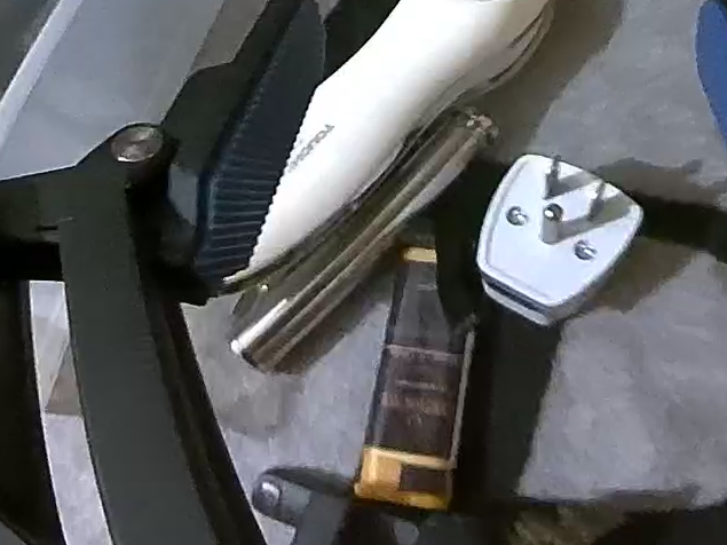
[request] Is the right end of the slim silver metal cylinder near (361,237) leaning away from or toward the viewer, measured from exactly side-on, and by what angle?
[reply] 3° away from the viewer
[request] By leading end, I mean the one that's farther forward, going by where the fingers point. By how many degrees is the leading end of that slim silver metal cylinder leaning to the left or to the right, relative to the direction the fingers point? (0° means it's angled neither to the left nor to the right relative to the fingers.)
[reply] 42° to the right
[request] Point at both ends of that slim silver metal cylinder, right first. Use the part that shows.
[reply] (481,112) and (238,355)
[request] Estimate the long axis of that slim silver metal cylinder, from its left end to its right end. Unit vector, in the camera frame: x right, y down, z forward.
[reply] x=0.68, y=-0.73, z=0.02
